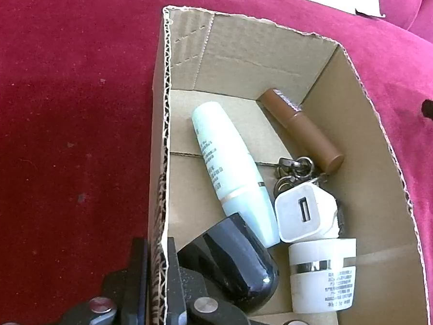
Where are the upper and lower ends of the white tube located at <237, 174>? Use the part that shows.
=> <199, 105> and <272, 245>
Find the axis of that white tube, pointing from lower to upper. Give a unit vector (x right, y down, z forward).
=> x=-0.44, y=-0.84, z=0.32
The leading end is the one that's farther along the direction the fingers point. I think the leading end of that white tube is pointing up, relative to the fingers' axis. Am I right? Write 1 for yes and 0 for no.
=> 1
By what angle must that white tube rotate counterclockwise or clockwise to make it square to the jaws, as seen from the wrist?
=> turn it 27° clockwise
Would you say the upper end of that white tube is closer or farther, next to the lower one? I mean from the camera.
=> farther
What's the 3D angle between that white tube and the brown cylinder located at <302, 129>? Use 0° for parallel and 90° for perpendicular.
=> 15°
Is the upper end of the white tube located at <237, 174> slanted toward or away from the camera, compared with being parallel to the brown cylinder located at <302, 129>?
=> toward
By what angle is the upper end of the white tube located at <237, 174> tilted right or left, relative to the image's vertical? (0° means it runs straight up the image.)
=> 28° left
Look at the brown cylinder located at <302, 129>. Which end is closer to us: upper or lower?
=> lower
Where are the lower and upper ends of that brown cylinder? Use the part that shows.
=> <336, 169> and <265, 91>
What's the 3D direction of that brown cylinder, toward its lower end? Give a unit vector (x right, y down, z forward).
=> x=0.45, y=0.70, z=-0.55
